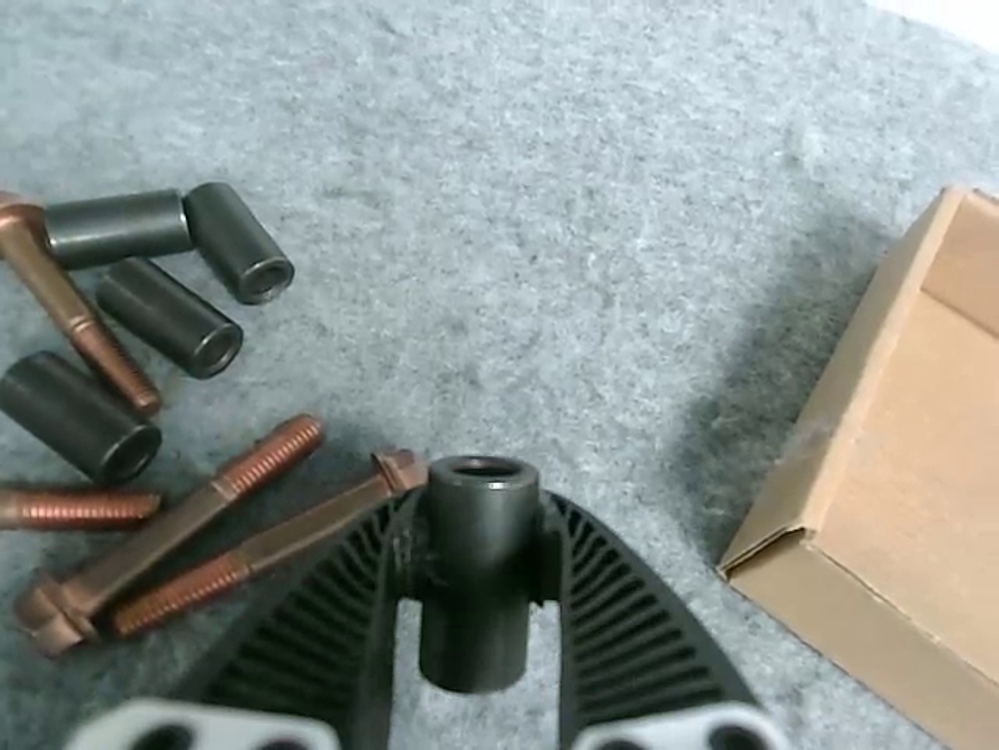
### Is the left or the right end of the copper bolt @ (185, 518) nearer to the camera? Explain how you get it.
Ends: left (26, 634); right (318, 423)
Axis, right to left (right, down, forward): x=-0.63, y=0.52, z=-0.57
Result: Left

